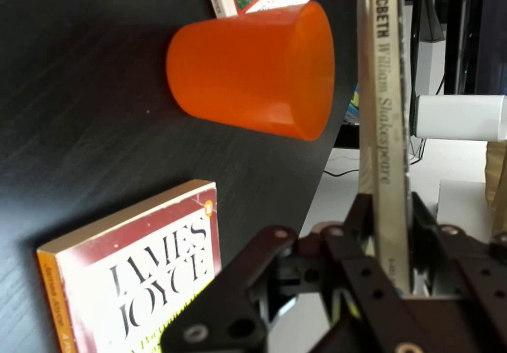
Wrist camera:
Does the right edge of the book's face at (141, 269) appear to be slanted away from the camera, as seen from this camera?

Yep

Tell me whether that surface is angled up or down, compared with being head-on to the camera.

Down

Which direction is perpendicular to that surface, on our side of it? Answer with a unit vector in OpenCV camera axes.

[0.87, 0.10, -0.49]

